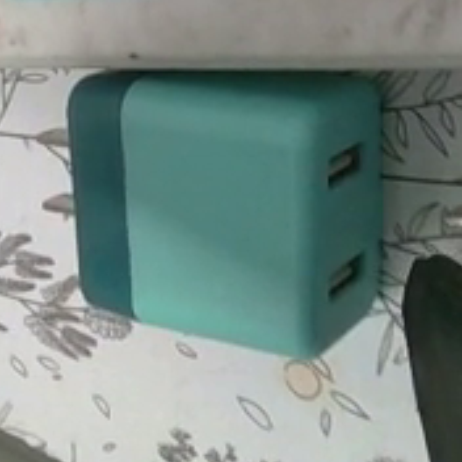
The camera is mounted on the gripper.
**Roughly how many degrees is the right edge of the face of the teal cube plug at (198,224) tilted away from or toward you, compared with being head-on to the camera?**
36 degrees toward me

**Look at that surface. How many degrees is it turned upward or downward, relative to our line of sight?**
22 degrees downward

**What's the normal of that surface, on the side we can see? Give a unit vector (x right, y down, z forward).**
(-0.53, 0.32, -0.79)

